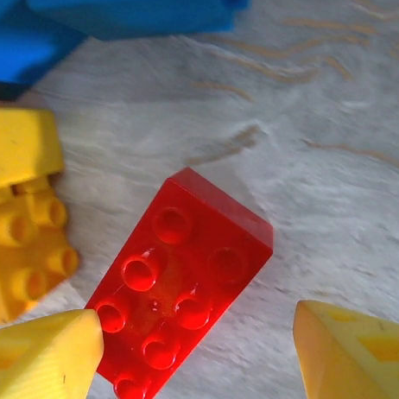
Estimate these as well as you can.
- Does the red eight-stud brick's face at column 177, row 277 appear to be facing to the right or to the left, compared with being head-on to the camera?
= To the left
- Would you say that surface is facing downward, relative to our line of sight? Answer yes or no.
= Yes
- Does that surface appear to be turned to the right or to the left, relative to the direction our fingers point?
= To the left
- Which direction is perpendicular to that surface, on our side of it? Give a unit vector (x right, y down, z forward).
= (-0.19, 0.25, -0.95)
